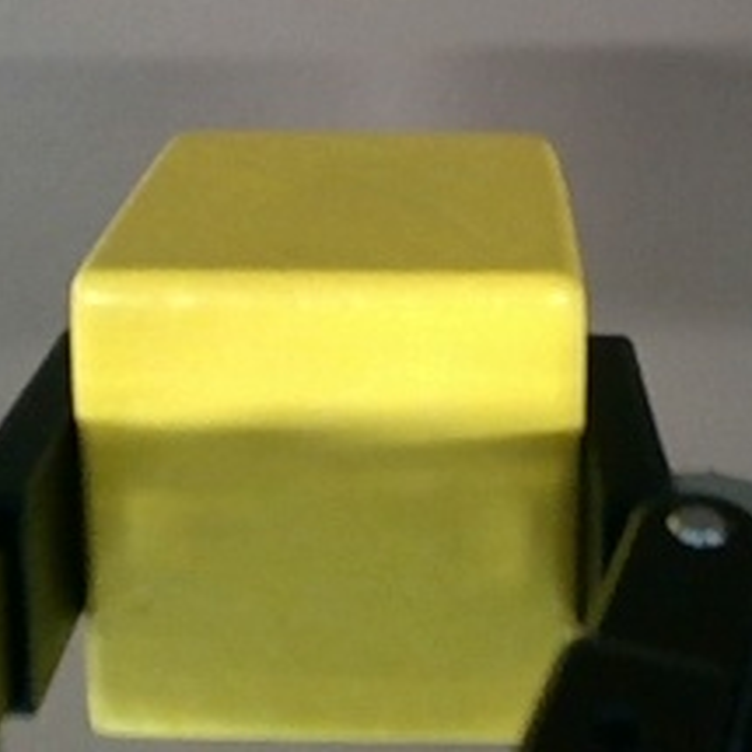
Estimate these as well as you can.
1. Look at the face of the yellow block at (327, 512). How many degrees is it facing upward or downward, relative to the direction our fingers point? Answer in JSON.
{"direction": "none", "degrees": 0}
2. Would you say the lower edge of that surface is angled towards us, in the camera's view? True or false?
false
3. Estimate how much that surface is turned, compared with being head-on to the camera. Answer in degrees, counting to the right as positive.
-6
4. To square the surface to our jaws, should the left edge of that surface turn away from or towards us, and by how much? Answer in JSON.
{"turn": "towards", "degrees": 1}
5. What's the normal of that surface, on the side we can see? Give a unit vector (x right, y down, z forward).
x=-0.06, y=0.43, z=-0.90
